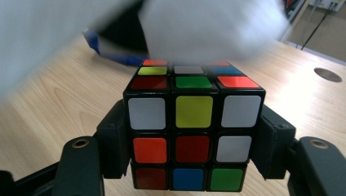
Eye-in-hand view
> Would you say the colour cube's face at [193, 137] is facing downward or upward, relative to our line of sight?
Downward.
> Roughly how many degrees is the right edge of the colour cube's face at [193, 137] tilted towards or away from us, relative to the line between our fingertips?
Away from us by 1 degree.
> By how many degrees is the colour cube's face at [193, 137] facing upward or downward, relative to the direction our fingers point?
Downward by 3 degrees.
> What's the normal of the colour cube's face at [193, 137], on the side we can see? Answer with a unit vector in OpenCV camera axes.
[0.02, 0.35, -0.94]
